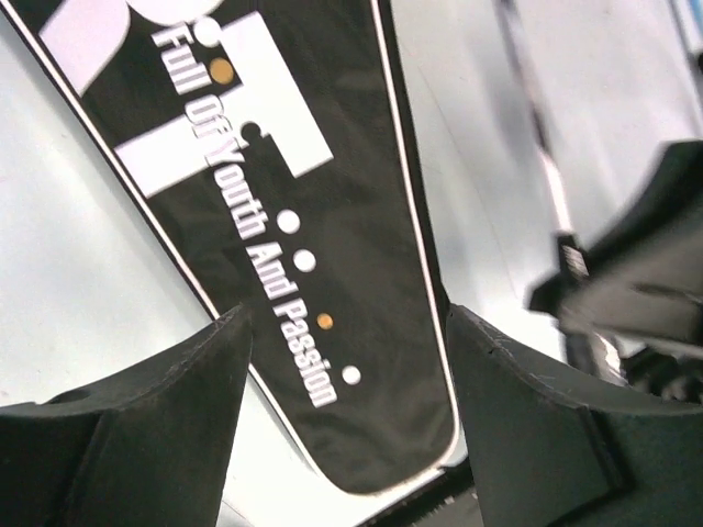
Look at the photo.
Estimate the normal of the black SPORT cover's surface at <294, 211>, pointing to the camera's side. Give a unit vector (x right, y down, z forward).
[0.16, 0.16, -0.97]
